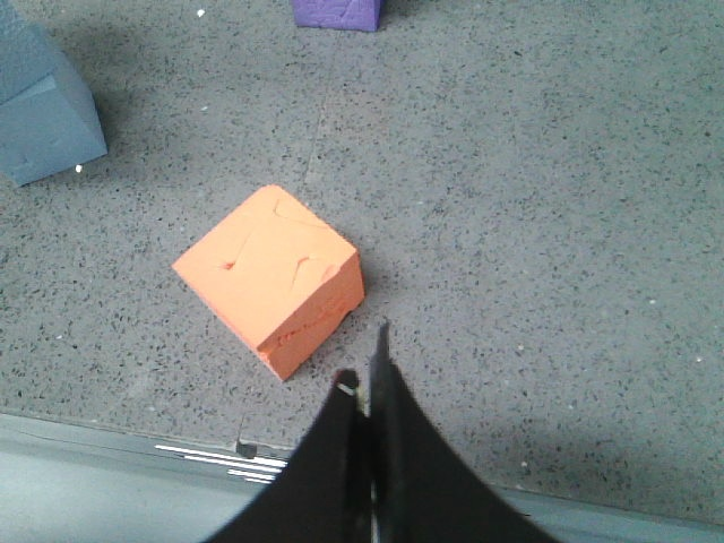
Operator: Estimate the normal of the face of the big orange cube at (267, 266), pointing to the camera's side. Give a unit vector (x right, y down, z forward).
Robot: [-0.06, -0.43, -0.90]
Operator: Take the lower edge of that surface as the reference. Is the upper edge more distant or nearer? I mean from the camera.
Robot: more distant
